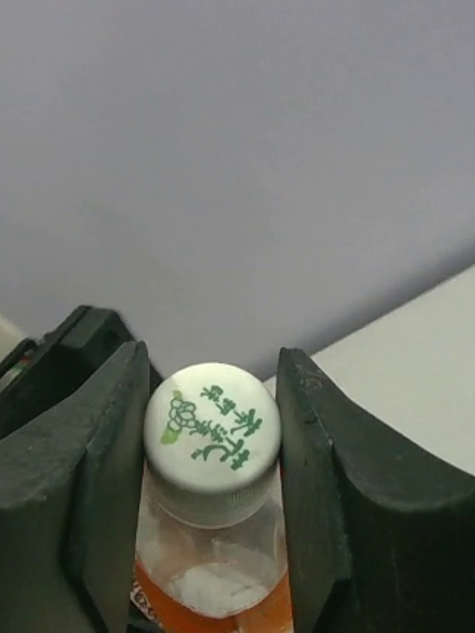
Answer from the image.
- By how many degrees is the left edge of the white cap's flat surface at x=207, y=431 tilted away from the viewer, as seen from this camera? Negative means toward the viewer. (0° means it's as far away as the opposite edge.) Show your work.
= Normal (right, down, forward): (-0.03, -0.42, -0.91)
Result: 4
